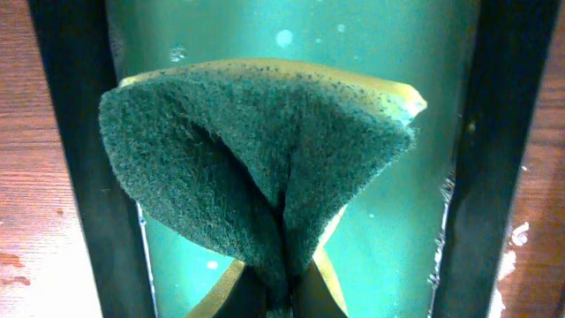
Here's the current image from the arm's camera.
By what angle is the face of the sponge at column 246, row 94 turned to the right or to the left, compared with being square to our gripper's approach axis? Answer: 0°
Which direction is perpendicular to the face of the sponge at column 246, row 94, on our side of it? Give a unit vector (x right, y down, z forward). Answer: x=-0.01, y=0.25, z=-0.97
